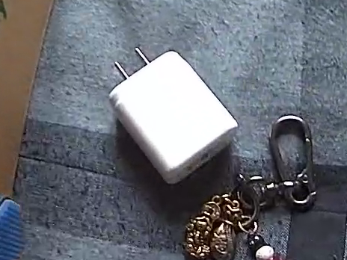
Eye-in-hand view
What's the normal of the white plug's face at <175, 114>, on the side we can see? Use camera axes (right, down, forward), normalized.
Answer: (-0.06, -0.29, -0.95)
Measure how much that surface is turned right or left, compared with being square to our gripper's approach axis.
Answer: right by 1°
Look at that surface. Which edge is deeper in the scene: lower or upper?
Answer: upper
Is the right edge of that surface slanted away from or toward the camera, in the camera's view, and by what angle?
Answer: toward by 4°
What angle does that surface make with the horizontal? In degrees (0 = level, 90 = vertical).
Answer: 4°
